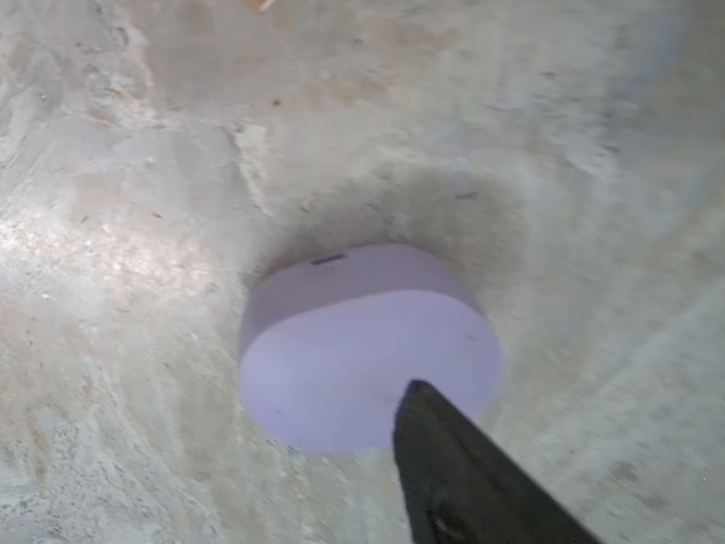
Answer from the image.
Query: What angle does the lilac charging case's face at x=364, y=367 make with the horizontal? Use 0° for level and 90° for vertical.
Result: 1 deg
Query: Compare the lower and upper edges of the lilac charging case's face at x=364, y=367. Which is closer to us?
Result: Upper
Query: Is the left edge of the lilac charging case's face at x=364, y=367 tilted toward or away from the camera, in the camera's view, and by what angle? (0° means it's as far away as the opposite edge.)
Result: Toward by 13 deg
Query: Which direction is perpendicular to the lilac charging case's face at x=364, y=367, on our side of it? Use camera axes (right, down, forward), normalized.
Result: [0.19, 0.54, -0.82]
